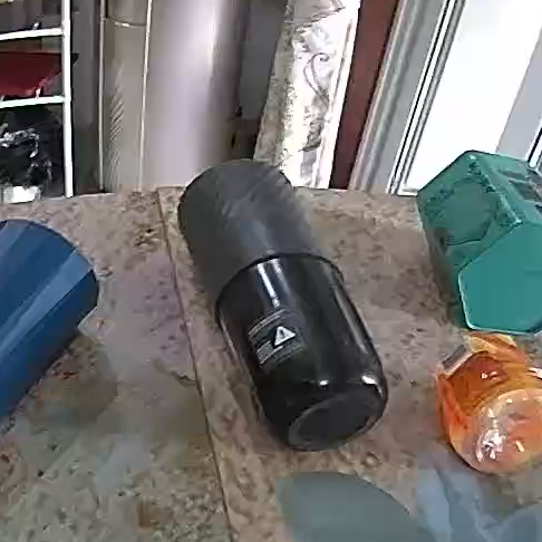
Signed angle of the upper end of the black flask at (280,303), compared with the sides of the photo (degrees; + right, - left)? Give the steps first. Ends: upper (219,164); lower (336,445)
Result: -23
